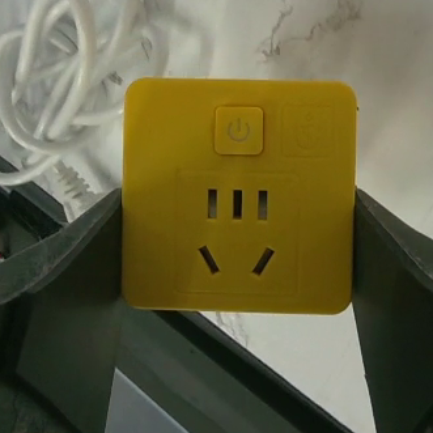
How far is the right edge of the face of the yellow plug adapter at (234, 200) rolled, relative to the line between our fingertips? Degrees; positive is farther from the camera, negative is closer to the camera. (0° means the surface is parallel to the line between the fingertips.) -1
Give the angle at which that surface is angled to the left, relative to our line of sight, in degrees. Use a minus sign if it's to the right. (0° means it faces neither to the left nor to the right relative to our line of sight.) 2
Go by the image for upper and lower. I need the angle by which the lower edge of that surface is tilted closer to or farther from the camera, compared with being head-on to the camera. Farther from the camera by 6 degrees.
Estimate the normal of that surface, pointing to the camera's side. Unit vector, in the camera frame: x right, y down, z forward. x=-0.07, y=0.13, z=-0.99
